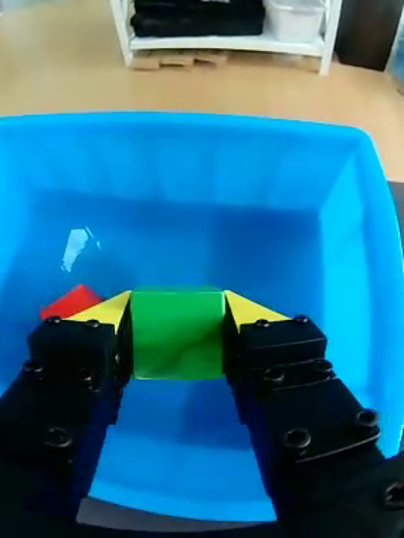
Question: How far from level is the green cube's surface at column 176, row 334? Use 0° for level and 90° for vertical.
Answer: 14°

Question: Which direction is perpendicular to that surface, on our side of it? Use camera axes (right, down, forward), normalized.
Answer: [0.10, -0.12, -0.99]

